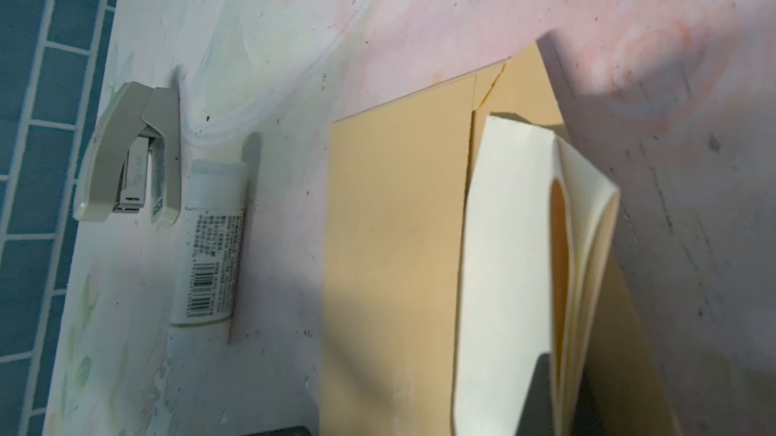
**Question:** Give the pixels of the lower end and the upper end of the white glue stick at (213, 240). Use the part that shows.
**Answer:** (202, 324) and (222, 161)

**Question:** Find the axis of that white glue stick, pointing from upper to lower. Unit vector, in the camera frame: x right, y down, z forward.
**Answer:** [-0.04, 1.00, 0.02]

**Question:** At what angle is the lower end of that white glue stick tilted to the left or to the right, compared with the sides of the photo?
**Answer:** to the left by 7 deg

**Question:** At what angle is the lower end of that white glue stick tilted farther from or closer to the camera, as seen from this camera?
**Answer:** farther from the camera by 3 deg

